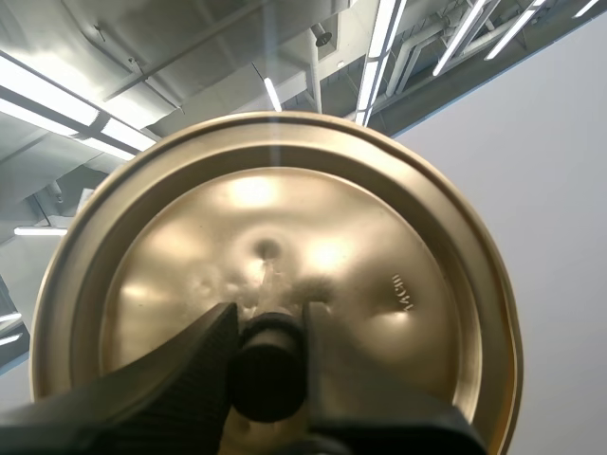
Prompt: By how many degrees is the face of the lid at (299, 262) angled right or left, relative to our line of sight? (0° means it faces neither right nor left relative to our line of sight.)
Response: left by 4 degrees

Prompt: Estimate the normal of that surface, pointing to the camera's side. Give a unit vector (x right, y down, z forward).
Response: (-0.05, -0.08, -1.00)

